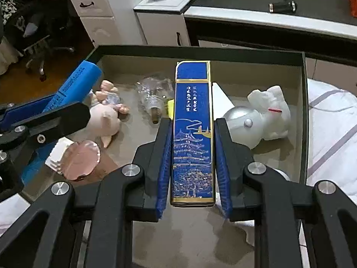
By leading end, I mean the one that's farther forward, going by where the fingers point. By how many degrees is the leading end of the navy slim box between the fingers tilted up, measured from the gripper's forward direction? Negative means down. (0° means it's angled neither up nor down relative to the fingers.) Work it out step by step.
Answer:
Ends: upper (x=194, y=61); lower (x=191, y=207)
Axis, lower to upper (right, down, forward): (0.05, -0.92, 0.39)
Fingers: (0.05, -0.52, 0.86)
Result: 36
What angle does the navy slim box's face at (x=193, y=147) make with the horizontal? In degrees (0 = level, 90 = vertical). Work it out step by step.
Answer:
Normal (right, down, forward): (-0.06, -0.40, -0.91)
Up: (-0.23, -0.52, -0.82)
Result: 13 degrees
